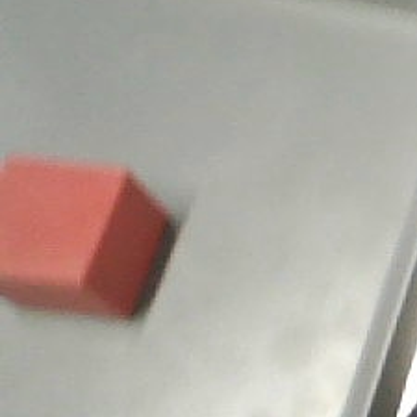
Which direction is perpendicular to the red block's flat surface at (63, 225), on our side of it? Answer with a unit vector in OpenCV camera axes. (-0.20, -0.41, -0.89)
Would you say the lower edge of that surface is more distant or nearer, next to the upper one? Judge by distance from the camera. nearer
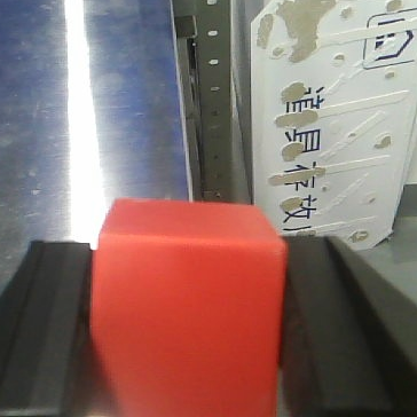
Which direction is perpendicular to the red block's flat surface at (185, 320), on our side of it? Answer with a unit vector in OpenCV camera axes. (0.10, 0.20, -0.97)
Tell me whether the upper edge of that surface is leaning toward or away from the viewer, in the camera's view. toward
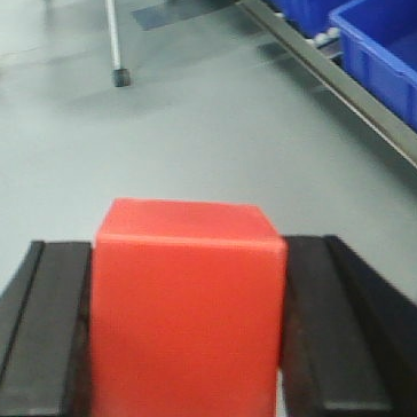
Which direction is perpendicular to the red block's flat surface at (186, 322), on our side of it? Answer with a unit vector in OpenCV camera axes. (0.07, 0.36, -0.93)
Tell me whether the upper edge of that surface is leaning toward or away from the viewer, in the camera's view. toward
